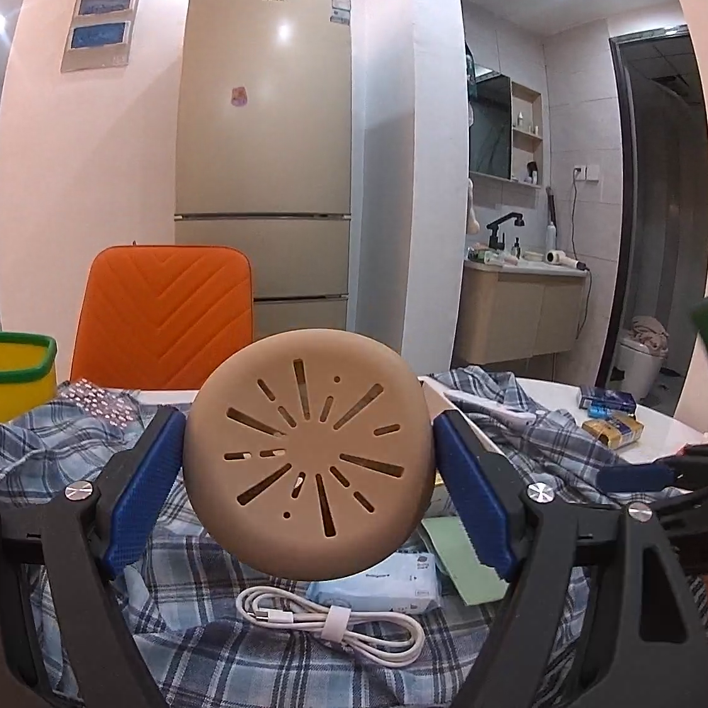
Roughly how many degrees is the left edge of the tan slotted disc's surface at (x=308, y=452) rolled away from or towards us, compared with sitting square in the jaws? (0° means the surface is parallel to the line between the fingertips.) 5 degrees away.
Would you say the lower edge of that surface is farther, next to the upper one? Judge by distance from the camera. No.
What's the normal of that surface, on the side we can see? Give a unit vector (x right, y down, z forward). [0.04, -0.42, -0.91]
